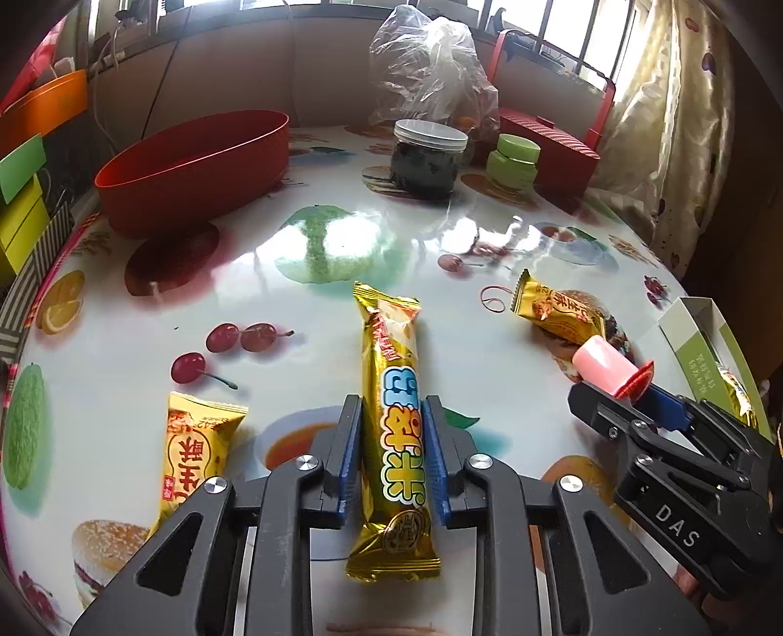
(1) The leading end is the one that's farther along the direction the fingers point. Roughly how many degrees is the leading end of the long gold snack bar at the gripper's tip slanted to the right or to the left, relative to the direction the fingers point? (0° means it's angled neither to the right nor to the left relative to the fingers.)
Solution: to the left by 2°
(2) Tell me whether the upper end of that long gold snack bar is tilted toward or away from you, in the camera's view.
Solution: away from me
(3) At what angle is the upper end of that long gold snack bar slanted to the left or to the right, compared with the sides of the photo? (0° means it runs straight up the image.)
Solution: to the left by 2°
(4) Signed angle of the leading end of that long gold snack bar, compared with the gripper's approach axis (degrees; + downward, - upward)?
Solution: -37
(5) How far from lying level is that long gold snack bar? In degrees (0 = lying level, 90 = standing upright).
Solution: 1°
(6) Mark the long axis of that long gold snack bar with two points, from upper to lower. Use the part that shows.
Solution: x=386, y=280 and x=398, y=582
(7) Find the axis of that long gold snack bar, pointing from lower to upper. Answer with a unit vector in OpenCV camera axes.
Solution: x=-0.04, y=-0.77, z=0.64
